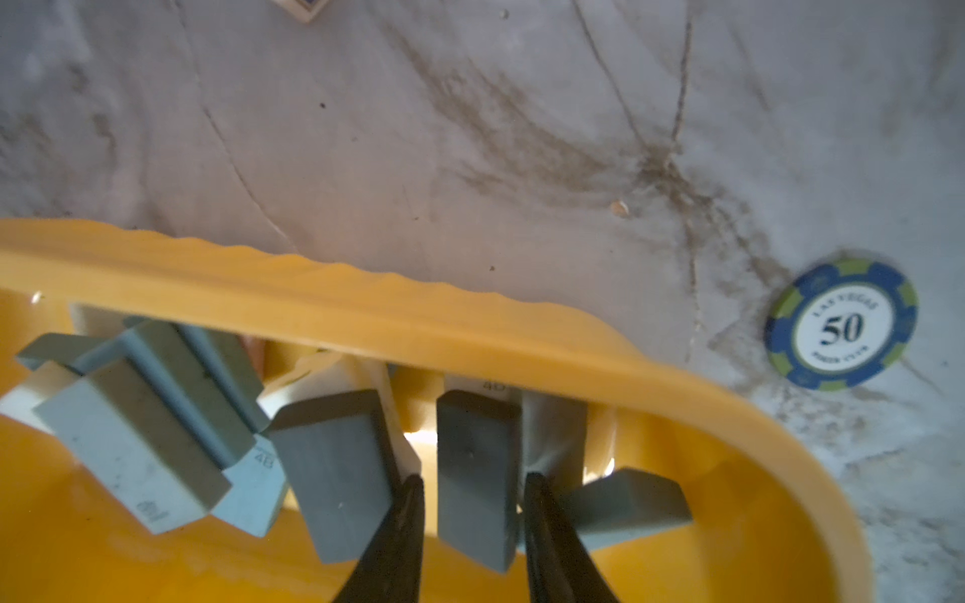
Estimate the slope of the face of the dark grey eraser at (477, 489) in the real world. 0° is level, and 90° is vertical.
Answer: 16 deg
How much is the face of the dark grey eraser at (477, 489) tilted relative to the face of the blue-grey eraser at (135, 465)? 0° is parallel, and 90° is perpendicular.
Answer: 15 deg
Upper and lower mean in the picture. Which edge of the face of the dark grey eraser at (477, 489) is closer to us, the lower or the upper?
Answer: The upper edge
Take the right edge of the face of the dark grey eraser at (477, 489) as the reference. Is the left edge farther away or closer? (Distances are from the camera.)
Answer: Farther away
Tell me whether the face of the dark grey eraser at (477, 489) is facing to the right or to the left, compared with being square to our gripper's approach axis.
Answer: To the left
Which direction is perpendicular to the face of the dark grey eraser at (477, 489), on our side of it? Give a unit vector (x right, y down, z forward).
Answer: (-0.33, 0.23, -0.92)
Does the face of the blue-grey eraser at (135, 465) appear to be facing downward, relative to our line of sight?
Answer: Yes
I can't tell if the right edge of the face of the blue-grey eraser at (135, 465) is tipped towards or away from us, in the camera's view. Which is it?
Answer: Towards us
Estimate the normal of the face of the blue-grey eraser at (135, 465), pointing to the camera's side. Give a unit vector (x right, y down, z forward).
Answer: (-0.09, 0.35, -0.93)
